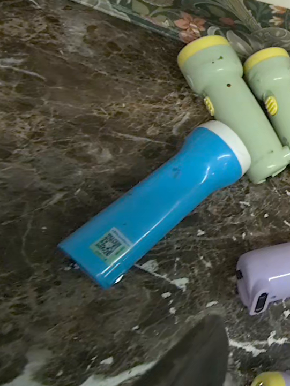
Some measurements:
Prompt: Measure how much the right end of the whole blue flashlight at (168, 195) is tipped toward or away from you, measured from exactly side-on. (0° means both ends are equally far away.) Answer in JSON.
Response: {"direction": "away", "degrees": 12}

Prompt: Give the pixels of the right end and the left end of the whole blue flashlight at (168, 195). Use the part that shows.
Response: (236, 134) and (83, 270)

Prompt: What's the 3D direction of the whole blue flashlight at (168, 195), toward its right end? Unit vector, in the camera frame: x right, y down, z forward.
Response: [0.72, -0.67, 0.18]

